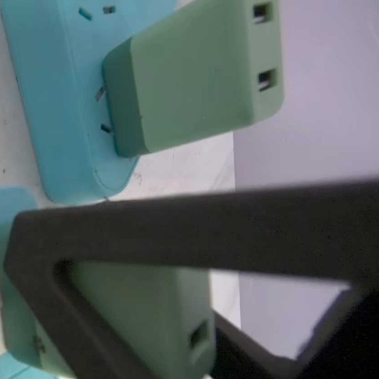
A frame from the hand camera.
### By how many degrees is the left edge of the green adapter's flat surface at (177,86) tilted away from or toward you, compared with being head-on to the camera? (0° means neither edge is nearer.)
27° away

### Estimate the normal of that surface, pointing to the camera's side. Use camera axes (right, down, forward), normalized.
x=-0.43, y=0.25, z=-0.87

